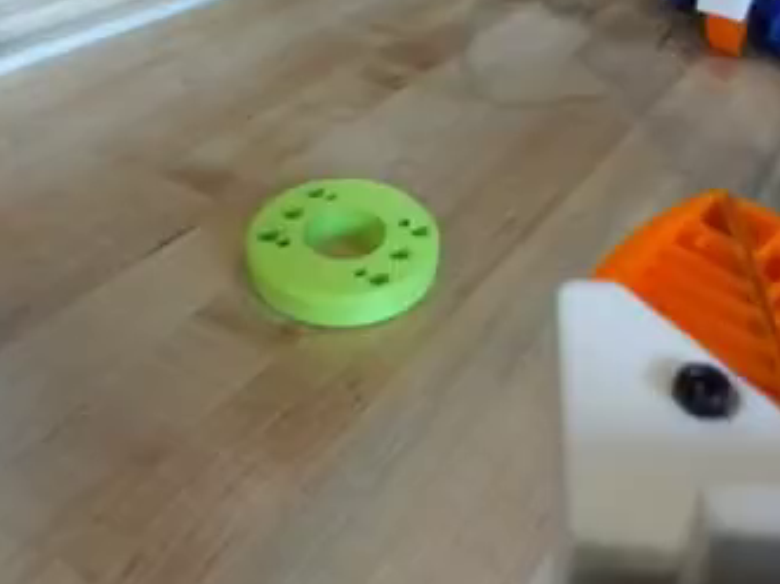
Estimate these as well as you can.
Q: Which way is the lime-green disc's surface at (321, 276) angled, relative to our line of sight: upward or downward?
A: Up
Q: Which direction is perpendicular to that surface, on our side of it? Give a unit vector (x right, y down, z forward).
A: x=-0.01, y=-0.69, z=-0.72
